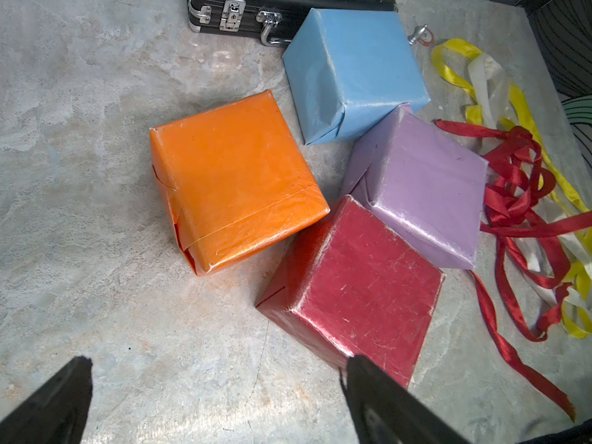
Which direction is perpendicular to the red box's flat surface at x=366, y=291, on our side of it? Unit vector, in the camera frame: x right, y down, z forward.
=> (0.46, -0.24, -0.85)
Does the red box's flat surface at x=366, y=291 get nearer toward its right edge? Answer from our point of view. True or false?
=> false
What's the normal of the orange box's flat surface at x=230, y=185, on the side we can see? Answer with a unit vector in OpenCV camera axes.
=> (0.46, -0.22, -0.86)
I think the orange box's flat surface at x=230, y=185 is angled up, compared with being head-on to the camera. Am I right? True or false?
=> true
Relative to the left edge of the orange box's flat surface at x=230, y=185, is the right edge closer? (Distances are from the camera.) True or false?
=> false
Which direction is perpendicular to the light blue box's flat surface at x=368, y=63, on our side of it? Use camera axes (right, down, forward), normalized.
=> (0.45, -0.21, -0.87)
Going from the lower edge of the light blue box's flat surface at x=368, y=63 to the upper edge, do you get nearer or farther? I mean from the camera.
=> farther
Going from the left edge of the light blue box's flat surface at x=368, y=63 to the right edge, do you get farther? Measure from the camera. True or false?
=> true
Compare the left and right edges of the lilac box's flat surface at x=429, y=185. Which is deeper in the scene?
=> the right edge
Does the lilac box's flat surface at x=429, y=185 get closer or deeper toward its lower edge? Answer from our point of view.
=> closer
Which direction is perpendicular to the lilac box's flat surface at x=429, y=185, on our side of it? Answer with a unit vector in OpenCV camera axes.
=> (0.45, -0.23, -0.87)
